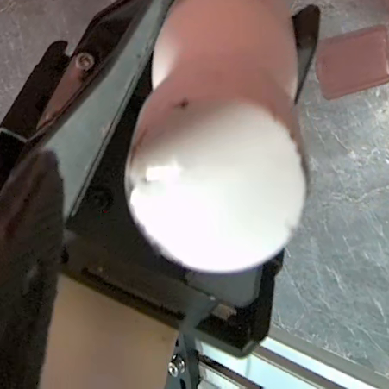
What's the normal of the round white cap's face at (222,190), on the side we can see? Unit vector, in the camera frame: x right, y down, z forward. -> (-0.08, 0.56, -0.83)
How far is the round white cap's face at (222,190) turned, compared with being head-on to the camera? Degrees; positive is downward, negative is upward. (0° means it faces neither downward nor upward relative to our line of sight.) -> 34
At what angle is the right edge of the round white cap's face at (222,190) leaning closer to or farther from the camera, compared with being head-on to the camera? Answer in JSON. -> {"direction": "closer", "degrees": 3}
